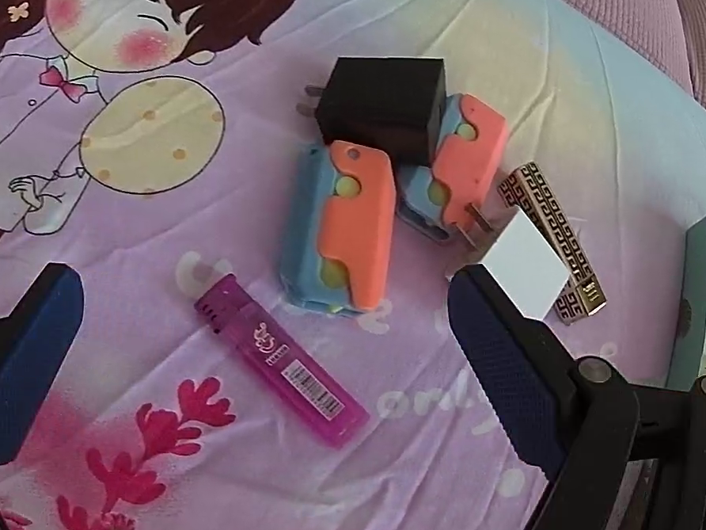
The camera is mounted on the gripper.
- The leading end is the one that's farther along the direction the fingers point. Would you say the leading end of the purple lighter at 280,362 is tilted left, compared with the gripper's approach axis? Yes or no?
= yes
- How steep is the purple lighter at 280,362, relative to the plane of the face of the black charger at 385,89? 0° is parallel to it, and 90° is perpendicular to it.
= 26°
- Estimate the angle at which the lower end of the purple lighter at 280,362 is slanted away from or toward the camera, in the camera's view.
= away from the camera by 3°
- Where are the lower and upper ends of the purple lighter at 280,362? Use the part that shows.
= 354,435 and 209,286
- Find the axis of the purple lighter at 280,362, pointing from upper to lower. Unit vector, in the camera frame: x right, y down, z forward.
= [0.70, 0.71, 0.01]
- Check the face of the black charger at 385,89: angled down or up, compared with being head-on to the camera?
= up
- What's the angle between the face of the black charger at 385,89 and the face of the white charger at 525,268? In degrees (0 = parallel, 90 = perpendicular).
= 36°
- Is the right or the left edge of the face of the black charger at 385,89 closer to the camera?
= the right edge
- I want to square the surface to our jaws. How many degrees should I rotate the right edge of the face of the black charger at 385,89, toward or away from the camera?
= turn it away from the camera by 21°
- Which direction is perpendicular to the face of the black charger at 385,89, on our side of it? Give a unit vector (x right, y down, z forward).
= [-0.19, -0.41, -0.89]
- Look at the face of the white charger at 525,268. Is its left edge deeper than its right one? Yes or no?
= no
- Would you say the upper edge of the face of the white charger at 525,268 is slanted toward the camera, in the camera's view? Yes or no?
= no
